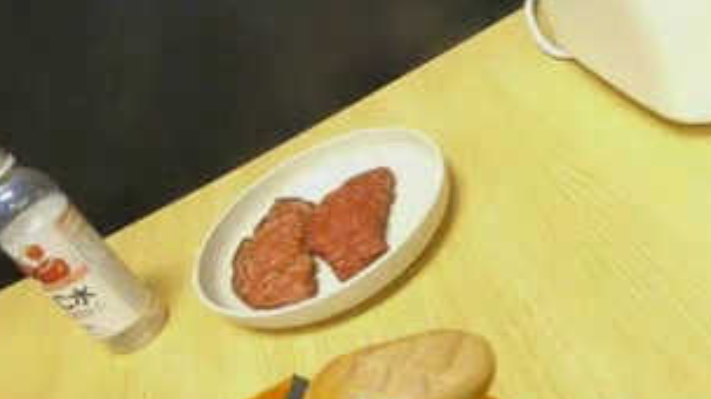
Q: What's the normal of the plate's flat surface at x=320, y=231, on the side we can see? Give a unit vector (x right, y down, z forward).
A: [-0.45, -0.71, -0.54]
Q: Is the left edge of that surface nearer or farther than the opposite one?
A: Farther.
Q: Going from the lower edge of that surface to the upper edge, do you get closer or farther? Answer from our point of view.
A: Farther.
